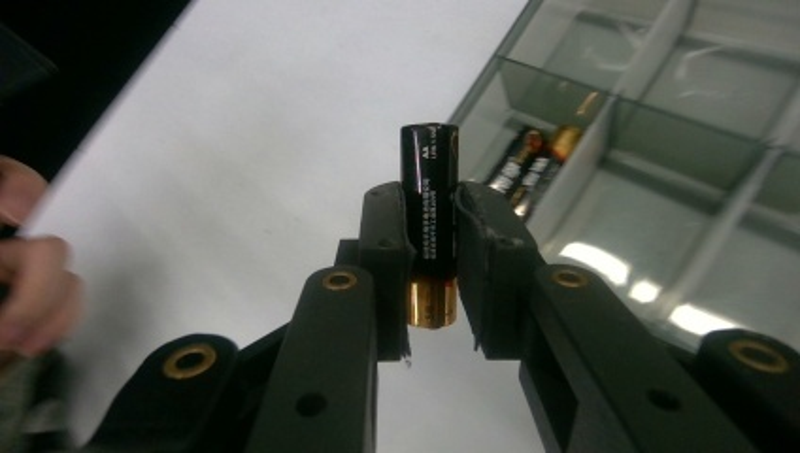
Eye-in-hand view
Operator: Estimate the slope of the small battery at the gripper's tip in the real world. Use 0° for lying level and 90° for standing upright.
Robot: 32 deg.
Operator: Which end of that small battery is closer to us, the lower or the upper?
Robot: The upper end.
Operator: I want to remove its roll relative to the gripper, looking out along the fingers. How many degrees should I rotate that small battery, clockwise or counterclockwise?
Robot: Turn it clockwise by 3 deg.
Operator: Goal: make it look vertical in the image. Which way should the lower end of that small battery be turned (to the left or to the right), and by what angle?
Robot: Turn it to the left by 2 deg.
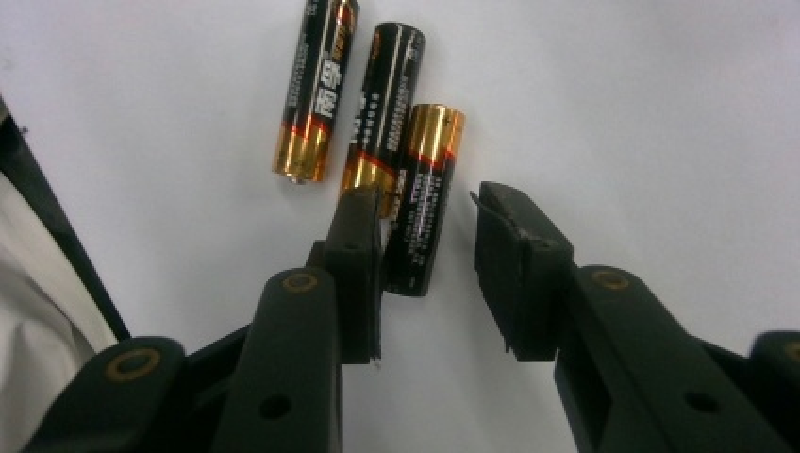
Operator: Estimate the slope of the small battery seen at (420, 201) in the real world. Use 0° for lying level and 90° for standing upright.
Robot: 1 deg.
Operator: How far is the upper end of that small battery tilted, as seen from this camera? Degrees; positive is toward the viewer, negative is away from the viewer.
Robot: 1
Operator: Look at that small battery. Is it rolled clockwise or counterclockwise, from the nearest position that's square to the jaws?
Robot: Clockwise.
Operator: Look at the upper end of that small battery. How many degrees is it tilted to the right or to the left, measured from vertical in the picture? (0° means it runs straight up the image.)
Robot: To the right by 11 deg.
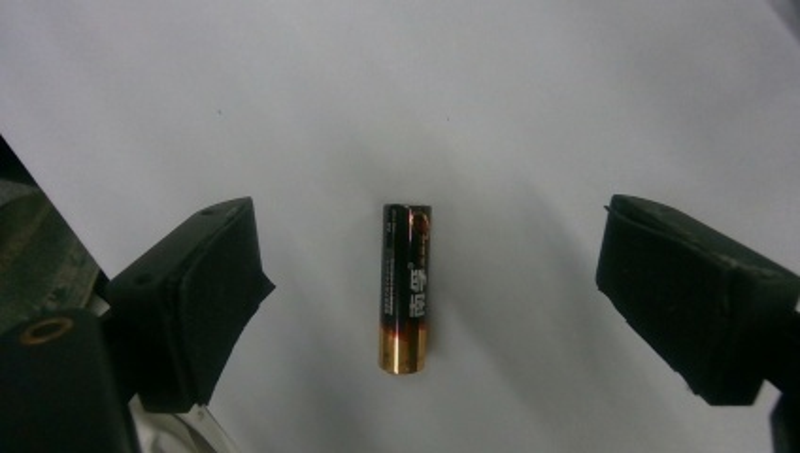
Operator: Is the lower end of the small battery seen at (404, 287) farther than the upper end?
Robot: Yes.
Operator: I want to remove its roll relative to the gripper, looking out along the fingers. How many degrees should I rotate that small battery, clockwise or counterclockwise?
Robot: Turn it counterclockwise by 1 deg.
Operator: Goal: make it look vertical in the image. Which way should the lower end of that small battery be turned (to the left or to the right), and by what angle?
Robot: Turn it to the right by 1 deg.
